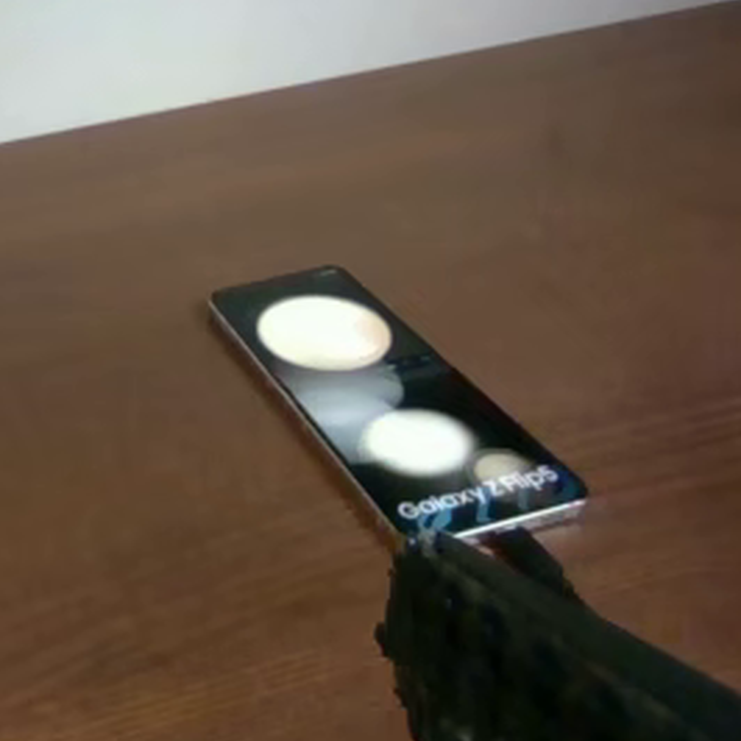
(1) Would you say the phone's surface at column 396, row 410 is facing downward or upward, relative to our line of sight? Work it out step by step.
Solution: Normal (right, down, forward): (0.10, -0.79, -0.60)
Result: Up
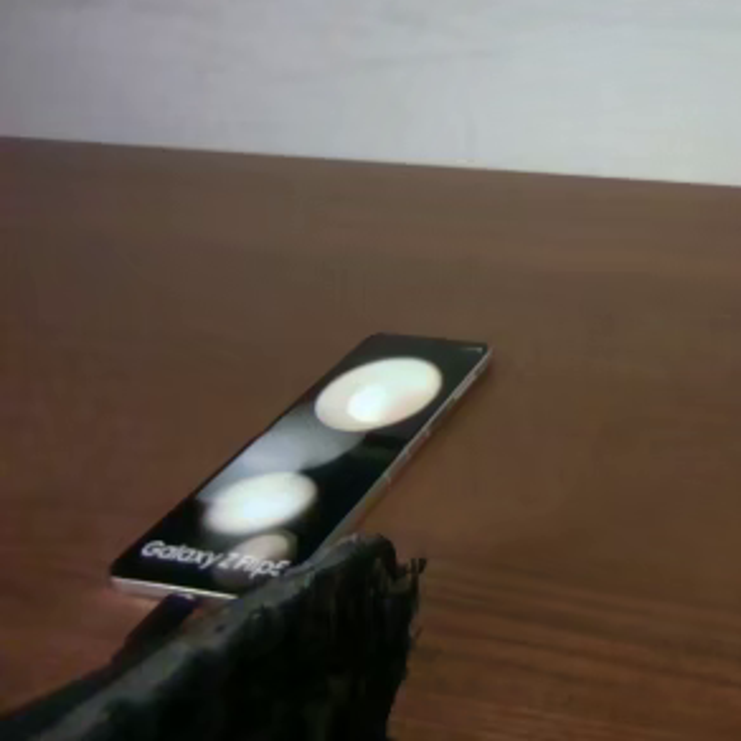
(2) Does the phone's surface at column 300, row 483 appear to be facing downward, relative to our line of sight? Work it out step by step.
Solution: Normal (right, down, forward): (-0.24, -0.82, -0.52)
Result: No
